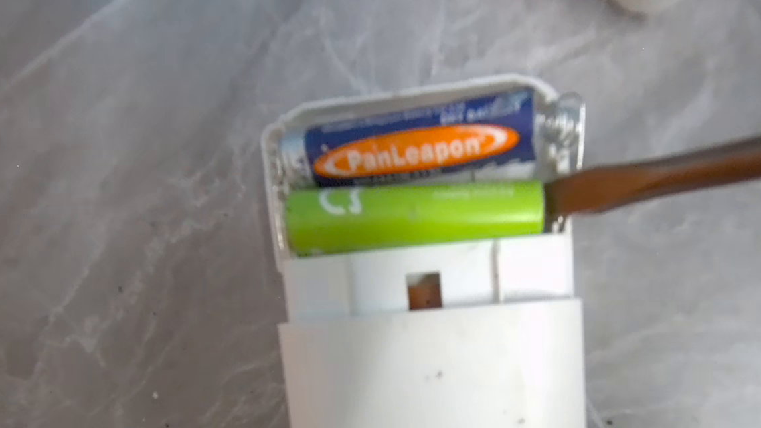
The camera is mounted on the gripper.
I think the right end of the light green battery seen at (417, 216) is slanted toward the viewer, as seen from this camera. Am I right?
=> Yep
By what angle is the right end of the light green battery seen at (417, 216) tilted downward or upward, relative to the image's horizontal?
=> Up by 4°
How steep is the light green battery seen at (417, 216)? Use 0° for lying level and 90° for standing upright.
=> 10°
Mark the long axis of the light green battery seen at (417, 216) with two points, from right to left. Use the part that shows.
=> (544, 206) and (286, 226)
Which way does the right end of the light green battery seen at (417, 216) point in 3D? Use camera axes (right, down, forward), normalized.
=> x=0.97, y=-0.10, z=-0.23
